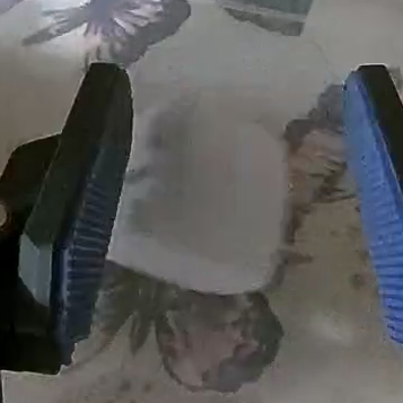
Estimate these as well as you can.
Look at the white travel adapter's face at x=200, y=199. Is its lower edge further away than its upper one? No
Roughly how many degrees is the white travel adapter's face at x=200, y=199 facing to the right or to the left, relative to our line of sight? 2° left
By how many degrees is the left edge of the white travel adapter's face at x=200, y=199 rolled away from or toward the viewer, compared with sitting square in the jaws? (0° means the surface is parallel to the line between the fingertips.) 0°
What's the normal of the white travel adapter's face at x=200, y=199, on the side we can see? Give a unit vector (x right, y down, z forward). [-0.03, -0.39, -0.92]
